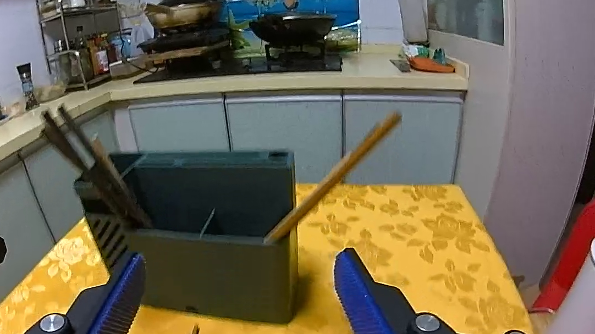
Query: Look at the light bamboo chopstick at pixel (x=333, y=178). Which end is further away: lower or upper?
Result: The lower end
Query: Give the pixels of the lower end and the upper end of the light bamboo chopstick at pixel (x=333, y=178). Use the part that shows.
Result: (x=266, y=243) and (x=397, y=111)
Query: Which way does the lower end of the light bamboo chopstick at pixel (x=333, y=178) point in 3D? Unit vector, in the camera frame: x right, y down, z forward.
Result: [-0.49, 0.57, 0.66]
